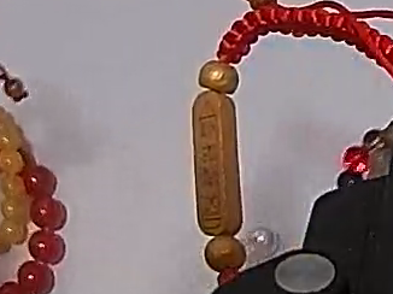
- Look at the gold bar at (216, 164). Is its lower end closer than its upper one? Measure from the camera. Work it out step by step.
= Ends: lower (220, 237); upper (213, 90)
Axis, upper to lower (right, down, forward): x=0.01, y=0.98, z=-0.19
Result: Yes
